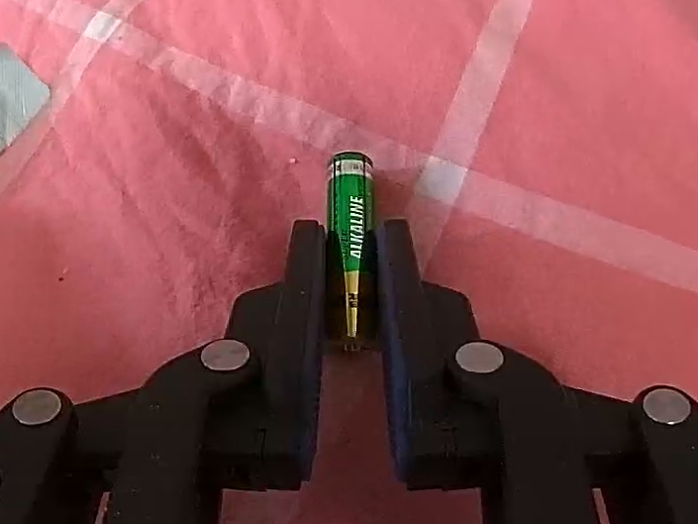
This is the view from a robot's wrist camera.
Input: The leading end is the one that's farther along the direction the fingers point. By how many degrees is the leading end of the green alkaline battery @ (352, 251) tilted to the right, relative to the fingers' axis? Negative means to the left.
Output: 0
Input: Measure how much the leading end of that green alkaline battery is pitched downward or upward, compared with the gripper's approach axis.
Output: 33 degrees up
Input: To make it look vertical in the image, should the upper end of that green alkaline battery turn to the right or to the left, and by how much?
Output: 0 degrees
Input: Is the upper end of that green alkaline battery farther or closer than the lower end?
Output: Farther
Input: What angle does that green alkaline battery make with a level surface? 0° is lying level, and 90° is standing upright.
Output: 5 degrees
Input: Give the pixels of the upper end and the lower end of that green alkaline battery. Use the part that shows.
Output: (351, 152) and (352, 351)
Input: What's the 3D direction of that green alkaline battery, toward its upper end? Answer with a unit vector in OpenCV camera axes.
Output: (0.00, -0.90, 0.43)
